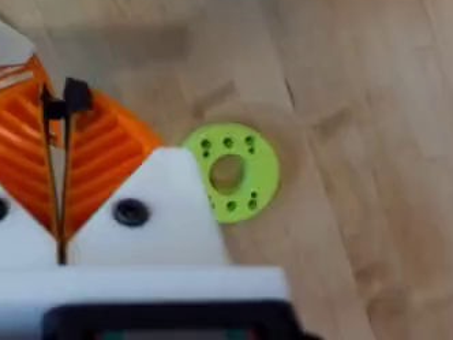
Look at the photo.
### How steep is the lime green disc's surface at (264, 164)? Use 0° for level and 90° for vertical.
1°.

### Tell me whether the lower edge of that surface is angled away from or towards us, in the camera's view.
Away.

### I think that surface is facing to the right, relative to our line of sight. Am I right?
Yes.

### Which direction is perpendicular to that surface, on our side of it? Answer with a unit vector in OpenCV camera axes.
[0.35, 0.23, -0.91]

